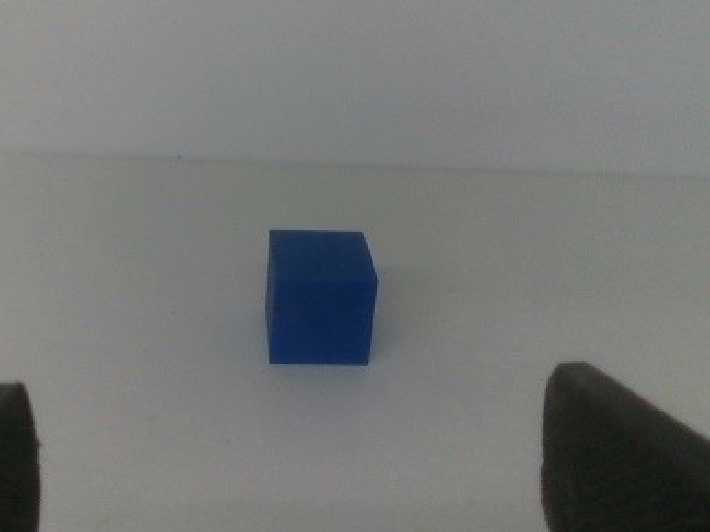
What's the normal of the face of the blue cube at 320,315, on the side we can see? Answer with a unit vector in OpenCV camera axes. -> [0.10, 0.59, -0.80]
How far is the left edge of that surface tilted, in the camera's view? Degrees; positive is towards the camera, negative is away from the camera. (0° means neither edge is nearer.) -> 5
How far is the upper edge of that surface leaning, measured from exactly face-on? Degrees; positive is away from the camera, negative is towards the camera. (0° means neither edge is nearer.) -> -39
